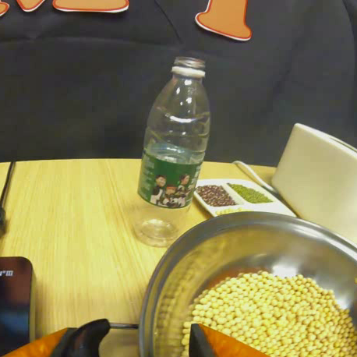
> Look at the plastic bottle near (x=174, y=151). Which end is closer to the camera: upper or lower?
the upper end
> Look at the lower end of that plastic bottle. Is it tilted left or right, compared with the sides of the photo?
left
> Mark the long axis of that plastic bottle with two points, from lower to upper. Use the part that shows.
(x=154, y=245) and (x=190, y=57)
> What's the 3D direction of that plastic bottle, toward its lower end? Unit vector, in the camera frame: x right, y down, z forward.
x=-0.19, y=0.93, z=0.31
